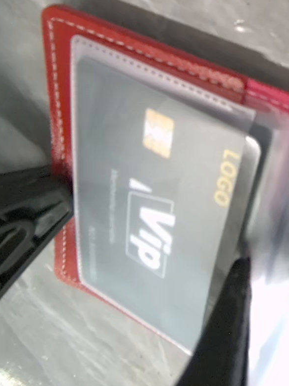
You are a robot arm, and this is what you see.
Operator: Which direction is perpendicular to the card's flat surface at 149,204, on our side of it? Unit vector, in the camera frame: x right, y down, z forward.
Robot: (-0.57, 0.51, -0.65)
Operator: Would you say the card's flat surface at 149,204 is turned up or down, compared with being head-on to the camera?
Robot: Down
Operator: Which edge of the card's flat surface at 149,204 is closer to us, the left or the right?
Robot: Right
